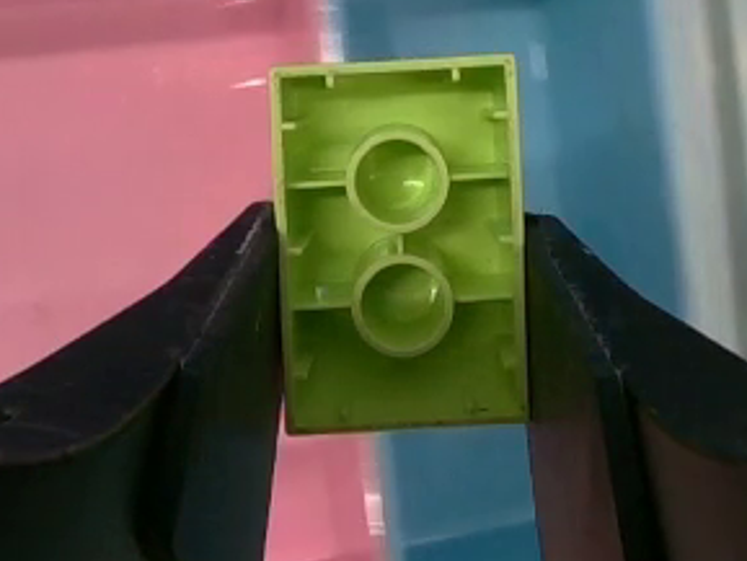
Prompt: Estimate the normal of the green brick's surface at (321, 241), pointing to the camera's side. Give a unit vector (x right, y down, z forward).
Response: [0.01, 0.06, -1.00]

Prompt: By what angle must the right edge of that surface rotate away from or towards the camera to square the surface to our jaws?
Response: turn it towards the camera by 4°

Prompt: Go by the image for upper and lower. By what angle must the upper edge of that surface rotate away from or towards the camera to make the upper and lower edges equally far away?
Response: turn it away from the camera by 1°

